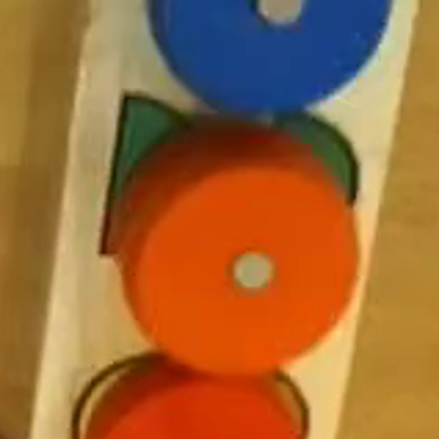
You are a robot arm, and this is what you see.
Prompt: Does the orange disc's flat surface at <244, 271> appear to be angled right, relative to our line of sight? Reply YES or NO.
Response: YES

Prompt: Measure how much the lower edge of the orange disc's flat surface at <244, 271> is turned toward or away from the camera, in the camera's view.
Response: 21° away

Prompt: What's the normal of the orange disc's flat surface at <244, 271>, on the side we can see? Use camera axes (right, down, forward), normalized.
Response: [0.28, 0.32, -0.90]

